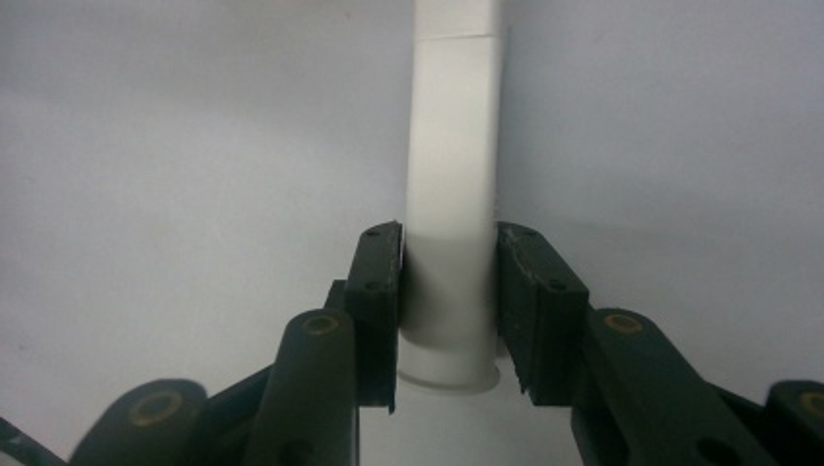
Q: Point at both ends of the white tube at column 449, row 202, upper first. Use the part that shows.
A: column 461, row 0 and column 438, row 391
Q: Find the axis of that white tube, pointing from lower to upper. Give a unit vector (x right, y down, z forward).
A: (0.05, -0.99, -0.09)
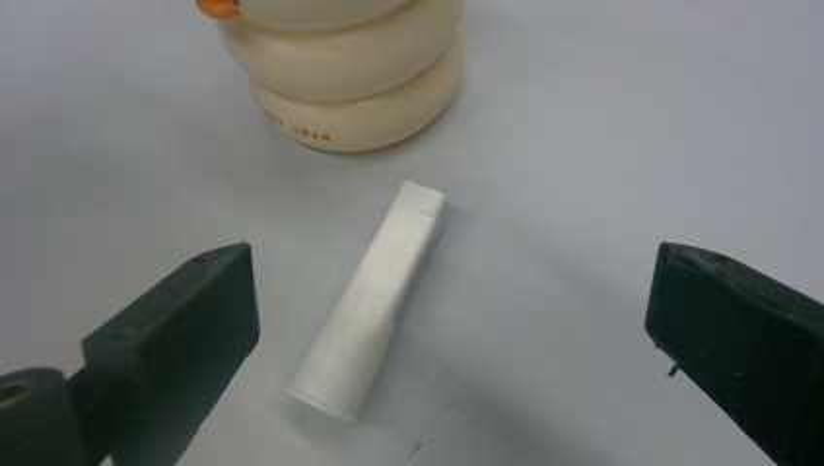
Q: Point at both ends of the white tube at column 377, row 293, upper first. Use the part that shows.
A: column 428, row 186 and column 322, row 410
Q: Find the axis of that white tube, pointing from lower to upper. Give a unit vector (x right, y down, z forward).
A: (0.39, -0.83, 0.41)
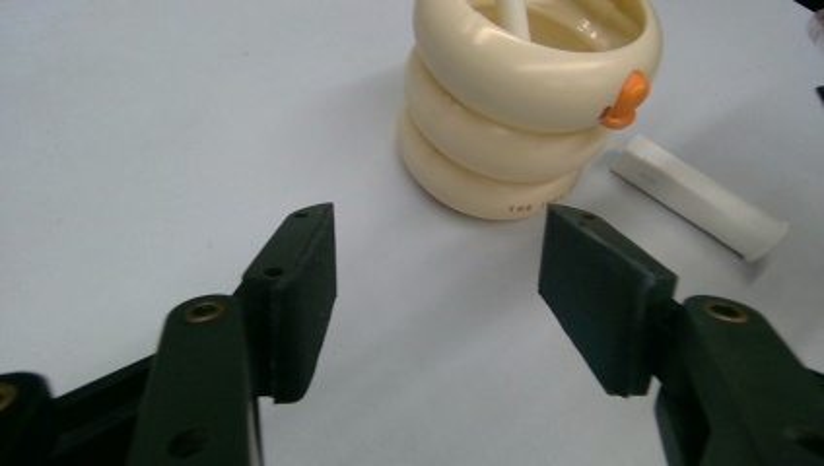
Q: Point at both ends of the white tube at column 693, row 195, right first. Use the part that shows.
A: column 772, row 247 and column 625, row 150
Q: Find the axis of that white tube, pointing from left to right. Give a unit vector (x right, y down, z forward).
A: (0.71, 0.63, -0.32)
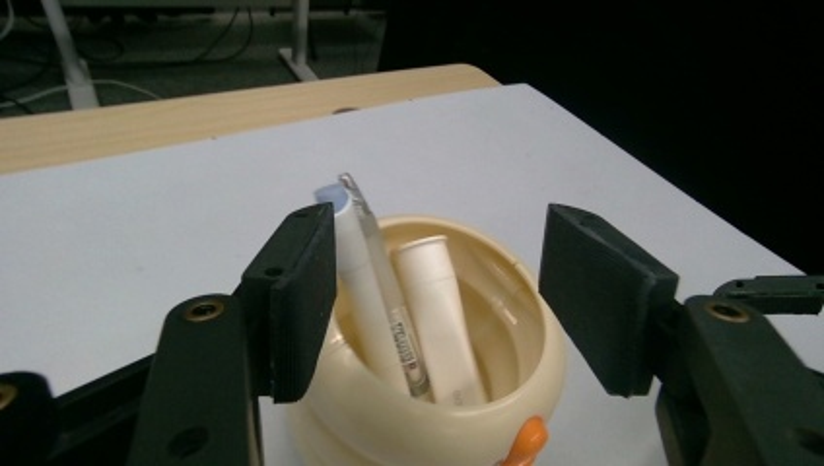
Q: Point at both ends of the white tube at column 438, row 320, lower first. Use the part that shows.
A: column 460, row 408 and column 418, row 239
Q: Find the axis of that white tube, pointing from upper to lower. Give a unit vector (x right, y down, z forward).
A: (0.24, 0.96, -0.17)
